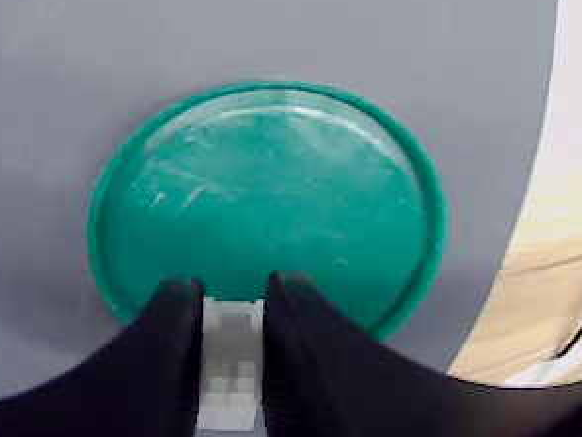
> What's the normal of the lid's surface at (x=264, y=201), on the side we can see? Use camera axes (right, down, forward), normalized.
[0.05, 0.32, -0.95]
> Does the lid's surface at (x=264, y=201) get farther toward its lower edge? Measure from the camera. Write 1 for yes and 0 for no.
1
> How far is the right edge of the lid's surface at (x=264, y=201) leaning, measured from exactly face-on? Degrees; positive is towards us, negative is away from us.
0
